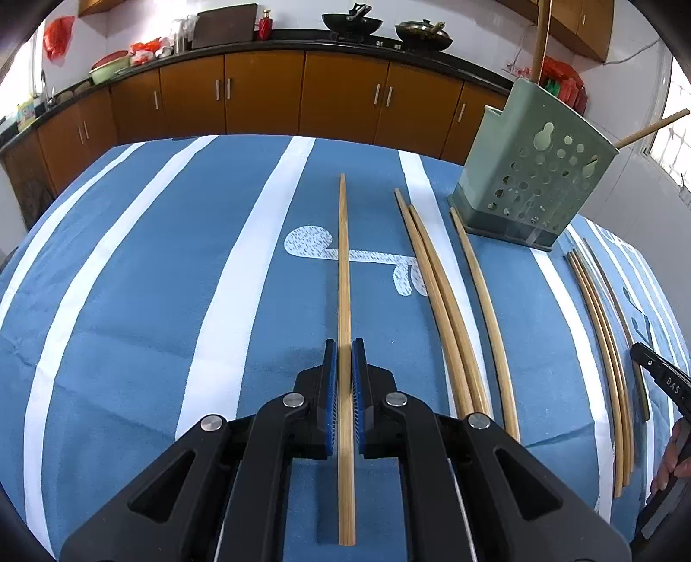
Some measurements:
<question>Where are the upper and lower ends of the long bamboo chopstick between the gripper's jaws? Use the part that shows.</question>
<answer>(342, 173) and (347, 546)</answer>
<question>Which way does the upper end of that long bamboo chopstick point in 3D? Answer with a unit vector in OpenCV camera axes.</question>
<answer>x=-0.01, y=-0.78, z=0.63</answer>
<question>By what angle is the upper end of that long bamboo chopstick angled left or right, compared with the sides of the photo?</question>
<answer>Left by 1°</answer>
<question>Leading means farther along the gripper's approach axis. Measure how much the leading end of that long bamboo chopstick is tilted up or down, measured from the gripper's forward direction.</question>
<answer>Up by 36°</answer>
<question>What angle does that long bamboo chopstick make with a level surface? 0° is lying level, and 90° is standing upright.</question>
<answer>0°</answer>
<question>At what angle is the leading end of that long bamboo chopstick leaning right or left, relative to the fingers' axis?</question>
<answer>Left by 1°</answer>
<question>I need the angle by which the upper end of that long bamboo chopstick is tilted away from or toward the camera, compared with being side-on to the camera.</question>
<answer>Away by 37°</answer>
